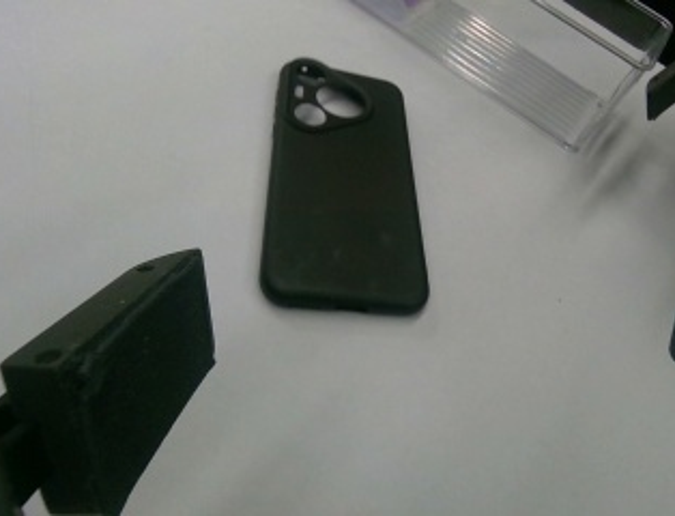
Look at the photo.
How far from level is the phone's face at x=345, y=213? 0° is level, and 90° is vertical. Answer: 1°
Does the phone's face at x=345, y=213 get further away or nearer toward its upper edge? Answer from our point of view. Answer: Further away
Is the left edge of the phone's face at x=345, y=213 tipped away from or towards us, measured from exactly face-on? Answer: Towards
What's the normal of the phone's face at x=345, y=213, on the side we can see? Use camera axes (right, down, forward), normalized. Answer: (0.19, -0.53, -0.83)
